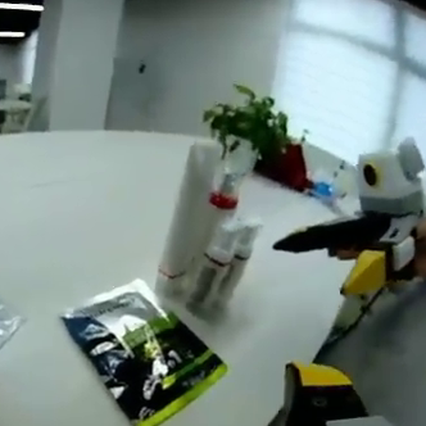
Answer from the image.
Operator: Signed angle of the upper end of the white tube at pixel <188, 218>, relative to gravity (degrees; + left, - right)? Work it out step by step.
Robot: Ends: upper <206, 140>; lower <166, 295>
Axis, lower to upper (right, down, forward): (0.27, -0.89, -0.35)
Up: (0.29, -0.88, -0.37)
Result: 1
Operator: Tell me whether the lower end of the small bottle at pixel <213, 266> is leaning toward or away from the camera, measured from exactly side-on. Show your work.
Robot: Ends: lower <194, 309>; upper <231, 223>
Axis, upper to lower (right, down, forward): (-0.31, 0.89, 0.32)
Result: Away from the camera.
